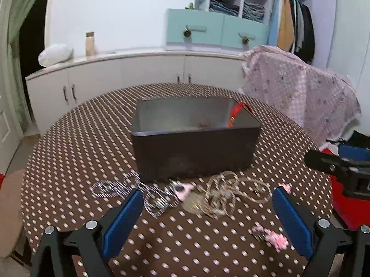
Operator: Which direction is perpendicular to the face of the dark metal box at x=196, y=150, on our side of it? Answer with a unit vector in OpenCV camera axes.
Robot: (0.18, 0.55, -0.82)
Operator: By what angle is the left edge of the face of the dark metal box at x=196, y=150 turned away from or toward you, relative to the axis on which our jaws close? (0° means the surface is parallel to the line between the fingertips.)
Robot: 16 deg toward me
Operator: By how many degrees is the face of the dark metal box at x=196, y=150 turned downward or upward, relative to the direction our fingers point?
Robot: 21 deg downward
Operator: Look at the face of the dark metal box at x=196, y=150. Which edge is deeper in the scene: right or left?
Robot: the right edge
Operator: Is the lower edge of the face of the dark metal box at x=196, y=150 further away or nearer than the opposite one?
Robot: further away
